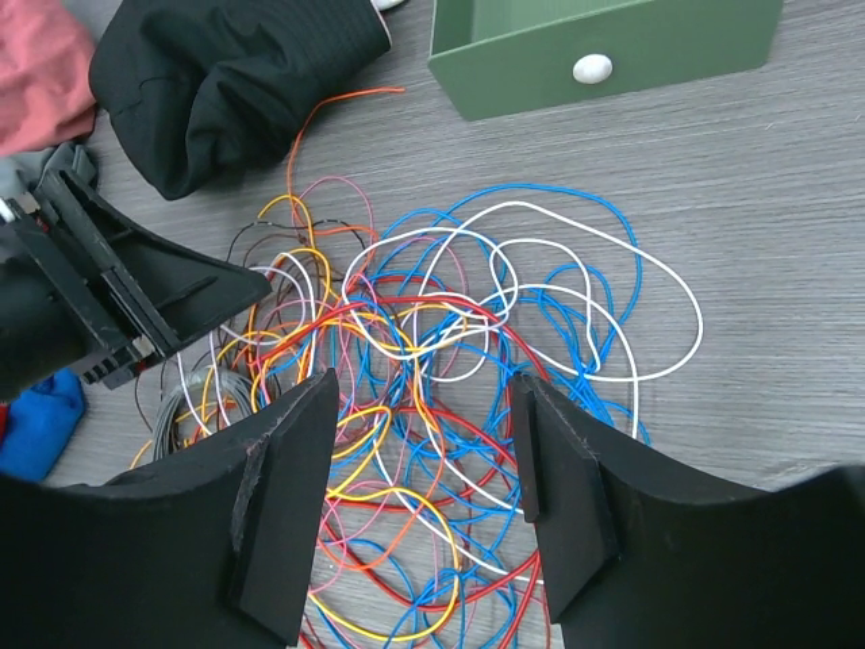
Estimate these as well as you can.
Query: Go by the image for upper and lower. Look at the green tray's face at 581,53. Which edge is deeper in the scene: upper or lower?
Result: lower
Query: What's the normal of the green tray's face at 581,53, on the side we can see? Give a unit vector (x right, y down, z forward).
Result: x=-0.06, y=0.98, z=-0.20
